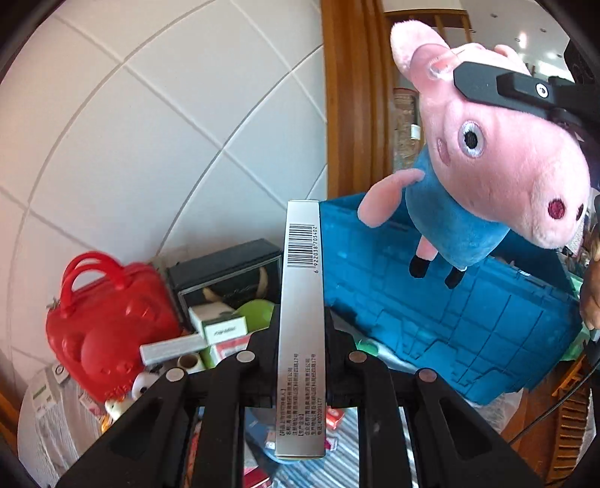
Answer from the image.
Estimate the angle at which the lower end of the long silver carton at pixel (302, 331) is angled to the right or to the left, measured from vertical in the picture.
0 degrees
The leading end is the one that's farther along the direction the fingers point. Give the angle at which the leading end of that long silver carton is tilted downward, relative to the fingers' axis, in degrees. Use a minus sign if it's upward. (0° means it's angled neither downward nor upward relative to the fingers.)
-37
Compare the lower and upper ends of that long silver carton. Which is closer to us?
The lower end
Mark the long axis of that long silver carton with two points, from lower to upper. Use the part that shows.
(302, 458) and (301, 200)
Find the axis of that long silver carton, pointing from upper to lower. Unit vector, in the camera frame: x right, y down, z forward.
(0.00, 0.77, -0.64)
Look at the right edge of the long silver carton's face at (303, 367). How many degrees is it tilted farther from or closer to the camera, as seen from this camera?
Farther from the camera by 1 degree
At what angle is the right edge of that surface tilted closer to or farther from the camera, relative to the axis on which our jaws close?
Closer to the camera by 1 degree
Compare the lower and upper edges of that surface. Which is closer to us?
The lower edge
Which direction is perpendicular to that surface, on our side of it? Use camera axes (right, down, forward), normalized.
(0.00, -0.65, -0.76)
